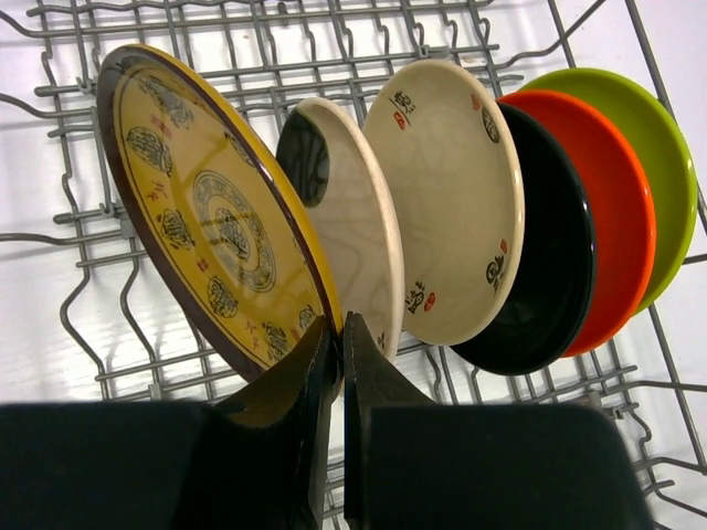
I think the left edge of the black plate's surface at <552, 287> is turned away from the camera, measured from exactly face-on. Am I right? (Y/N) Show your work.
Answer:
Normal (right, down, forward): (-0.79, 0.22, -0.57)
Result: Y
